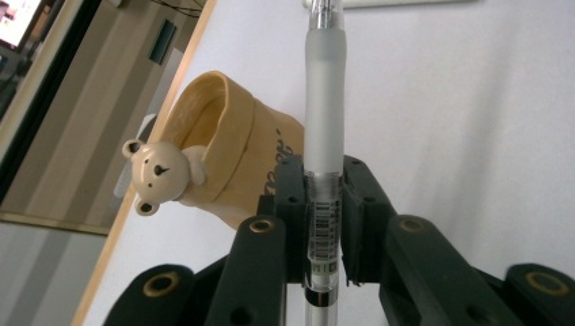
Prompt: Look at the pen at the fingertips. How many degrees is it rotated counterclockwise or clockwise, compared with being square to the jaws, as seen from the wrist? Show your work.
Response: Ends: upper x=325, y=0; lower x=323, y=325
Axis, lower to upper (right, down, forward): (-0.01, -1.00, -0.08)
Fingers: (0.00, -0.30, 0.95)
Result: 0°

